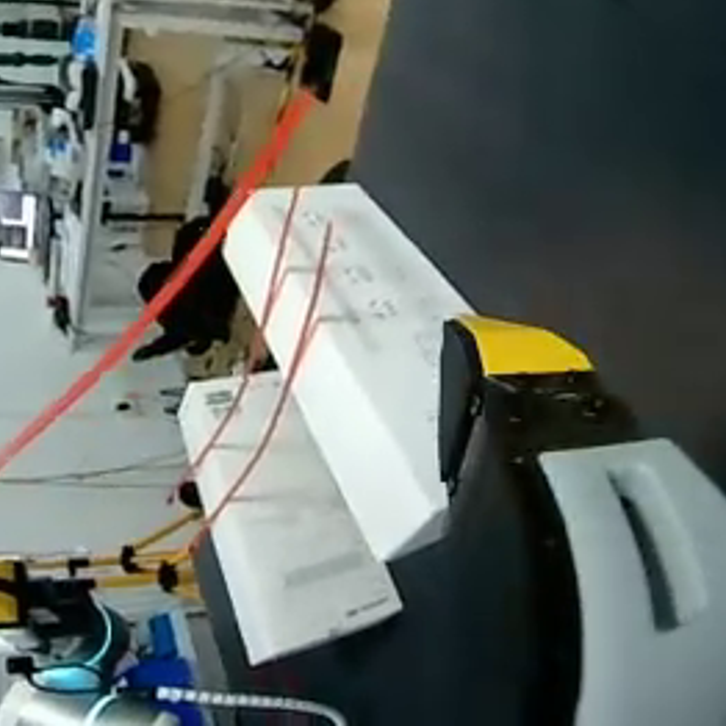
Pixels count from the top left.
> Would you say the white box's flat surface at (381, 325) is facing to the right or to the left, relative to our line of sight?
Right.
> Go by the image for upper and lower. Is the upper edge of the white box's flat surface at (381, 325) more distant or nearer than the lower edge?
More distant.
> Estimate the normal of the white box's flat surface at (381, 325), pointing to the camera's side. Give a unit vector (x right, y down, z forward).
(0.32, -0.67, -0.67)
